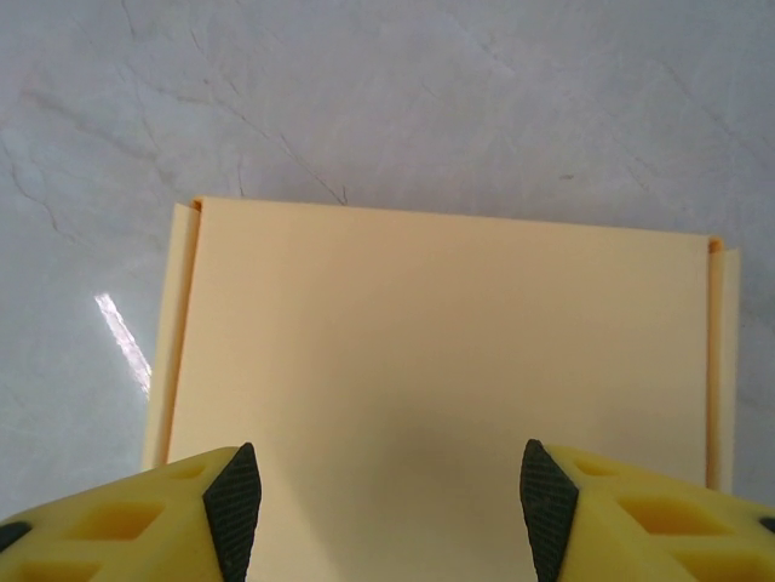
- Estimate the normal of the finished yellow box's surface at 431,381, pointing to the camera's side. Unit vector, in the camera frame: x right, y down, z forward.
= x=-0.06, y=-0.10, z=-0.99
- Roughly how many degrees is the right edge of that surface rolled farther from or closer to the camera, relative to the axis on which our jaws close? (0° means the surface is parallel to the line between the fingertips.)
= 3° closer
